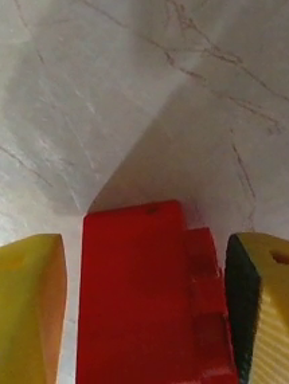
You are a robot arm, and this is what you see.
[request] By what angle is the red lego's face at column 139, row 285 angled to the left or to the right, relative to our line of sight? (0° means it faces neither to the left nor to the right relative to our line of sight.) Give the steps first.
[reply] Normal (right, down, forward): (-0.14, -0.65, -0.75)
Result: left by 10°
